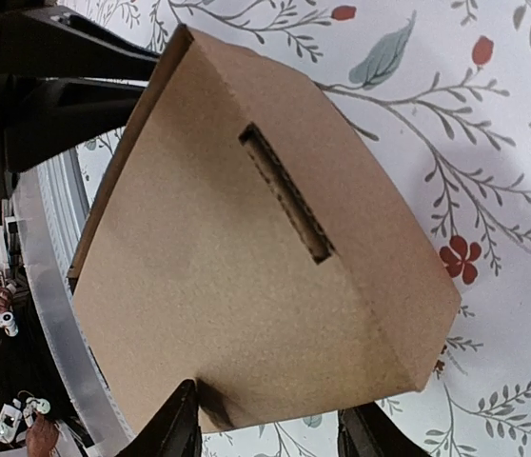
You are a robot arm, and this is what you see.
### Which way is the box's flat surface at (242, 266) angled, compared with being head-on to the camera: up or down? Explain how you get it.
Normal (right, down, forward): (-0.60, 0.16, -0.78)
Result: down

